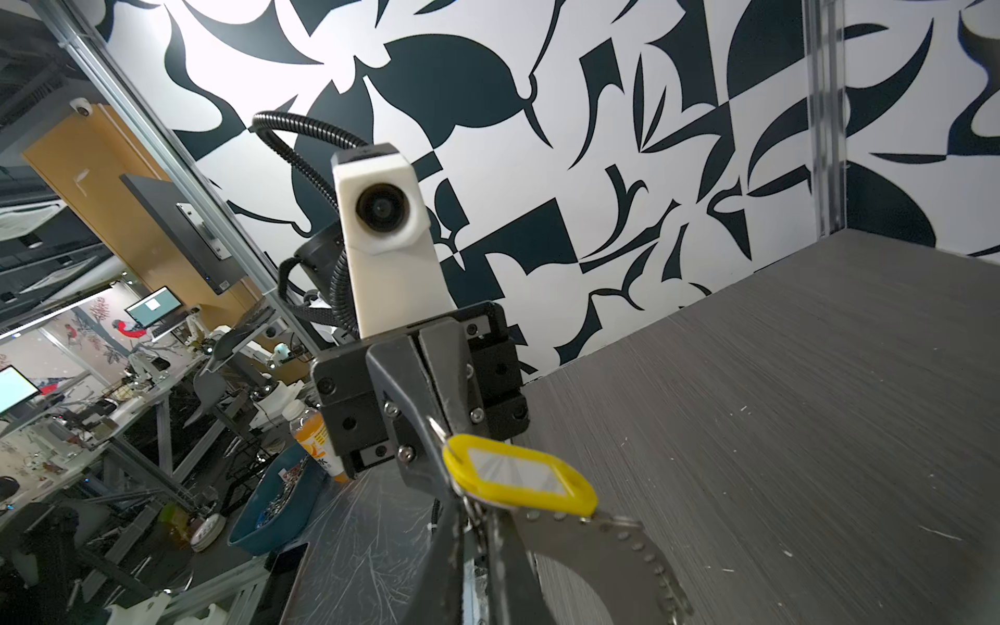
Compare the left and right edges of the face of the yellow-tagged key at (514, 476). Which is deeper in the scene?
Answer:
the right edge
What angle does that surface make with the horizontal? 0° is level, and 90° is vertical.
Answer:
48 deg
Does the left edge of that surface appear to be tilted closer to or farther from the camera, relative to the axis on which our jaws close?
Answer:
closer to the camera
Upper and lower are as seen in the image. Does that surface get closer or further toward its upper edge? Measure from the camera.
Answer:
further
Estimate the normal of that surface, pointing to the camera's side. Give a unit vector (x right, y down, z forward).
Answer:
(0.36, -0.91, -0.21)
